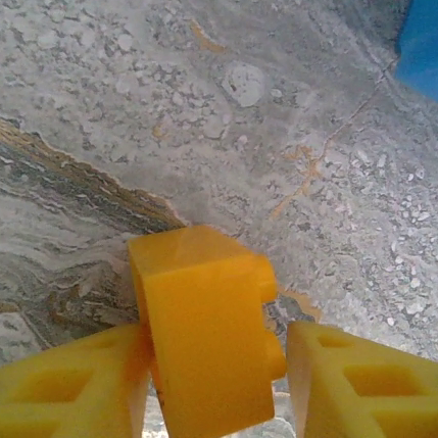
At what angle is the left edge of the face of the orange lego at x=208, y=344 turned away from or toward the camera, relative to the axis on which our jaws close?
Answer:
14 degrees toward the camera
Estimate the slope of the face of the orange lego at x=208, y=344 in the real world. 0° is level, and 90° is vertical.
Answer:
4 degrees
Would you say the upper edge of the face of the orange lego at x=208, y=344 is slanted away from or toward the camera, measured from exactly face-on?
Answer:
toward the camera
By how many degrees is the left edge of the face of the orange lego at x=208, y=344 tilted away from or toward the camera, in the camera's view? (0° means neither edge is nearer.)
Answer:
15 degrees toward the camera
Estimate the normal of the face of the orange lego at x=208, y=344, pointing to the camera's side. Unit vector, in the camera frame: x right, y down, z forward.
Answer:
[0.25, 0.18, -0.95]
